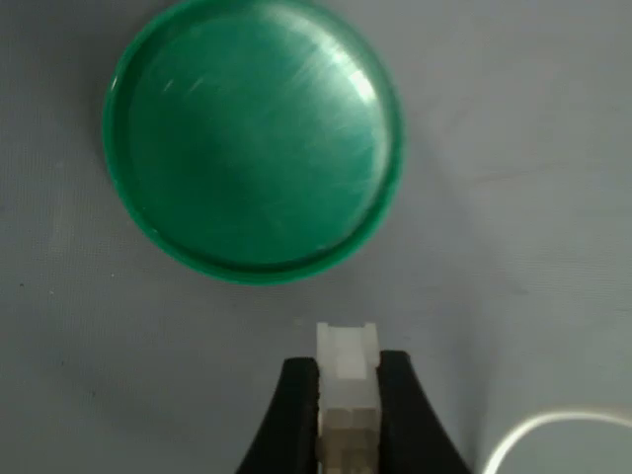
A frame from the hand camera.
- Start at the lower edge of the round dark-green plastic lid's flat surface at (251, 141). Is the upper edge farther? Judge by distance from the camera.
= Nope.
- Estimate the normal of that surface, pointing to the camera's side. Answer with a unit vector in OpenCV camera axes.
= (0.01, 0.36, -0.93)
